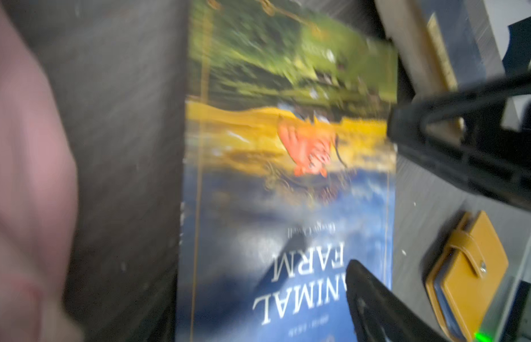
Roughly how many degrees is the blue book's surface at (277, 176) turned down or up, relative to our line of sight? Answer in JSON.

{"direction": "down", "degrees": 3}

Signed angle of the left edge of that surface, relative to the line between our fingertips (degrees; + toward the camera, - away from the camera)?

26

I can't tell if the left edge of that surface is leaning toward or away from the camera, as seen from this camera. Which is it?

toward

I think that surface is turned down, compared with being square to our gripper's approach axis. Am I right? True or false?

false

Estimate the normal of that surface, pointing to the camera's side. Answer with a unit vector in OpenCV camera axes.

(0.45, 0.02, -0.89)

